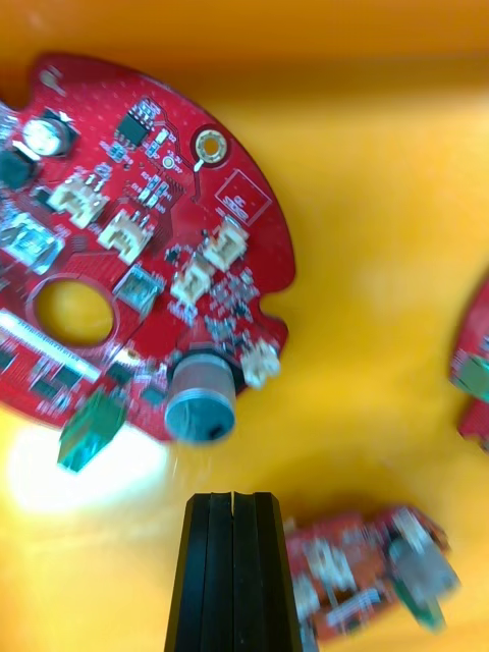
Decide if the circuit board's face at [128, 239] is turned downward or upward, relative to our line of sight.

Downward.

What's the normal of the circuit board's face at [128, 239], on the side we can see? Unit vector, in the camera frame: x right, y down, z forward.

(0.11, 0.49, -0.87)

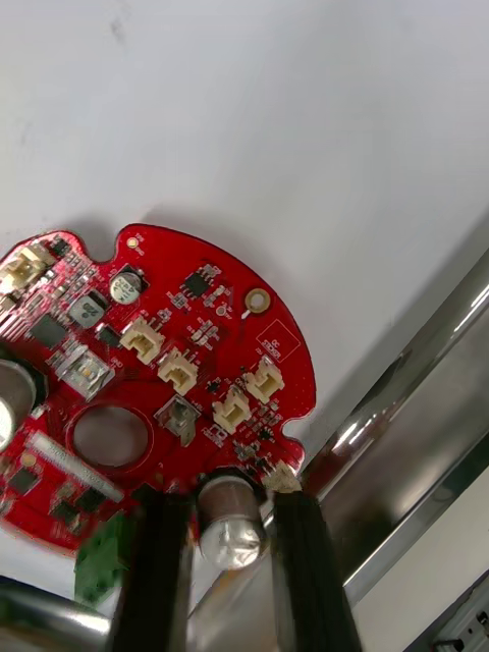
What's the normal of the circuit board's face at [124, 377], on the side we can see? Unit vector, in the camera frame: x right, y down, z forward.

(0.16, 0.39, -0.91)

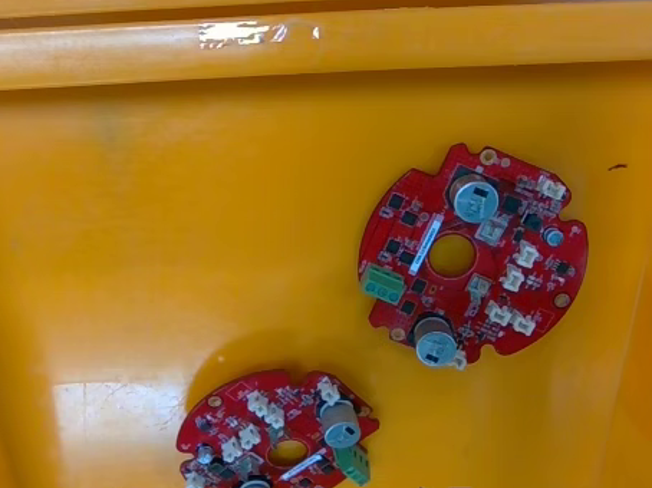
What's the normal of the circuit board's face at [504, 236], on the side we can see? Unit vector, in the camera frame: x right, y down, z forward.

(-0.08, 0.31, -0.95)

